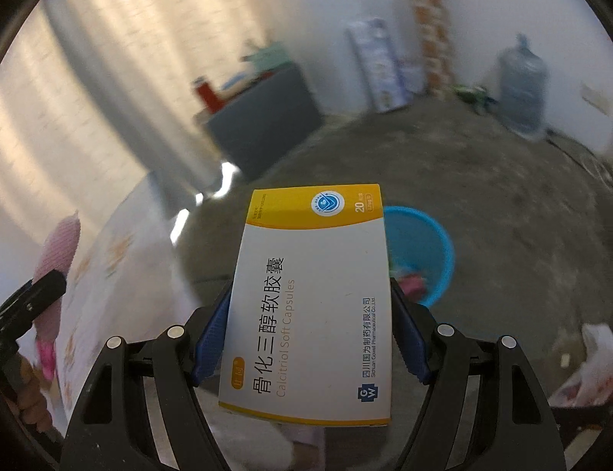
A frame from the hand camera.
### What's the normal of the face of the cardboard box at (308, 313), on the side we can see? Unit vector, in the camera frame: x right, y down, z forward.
[-0.16, -0.52, -0.84]

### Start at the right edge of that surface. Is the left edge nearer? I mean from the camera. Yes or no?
no

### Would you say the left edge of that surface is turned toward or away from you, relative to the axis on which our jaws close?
away

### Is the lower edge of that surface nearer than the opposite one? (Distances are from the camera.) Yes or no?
yes

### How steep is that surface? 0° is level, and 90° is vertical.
12 deg

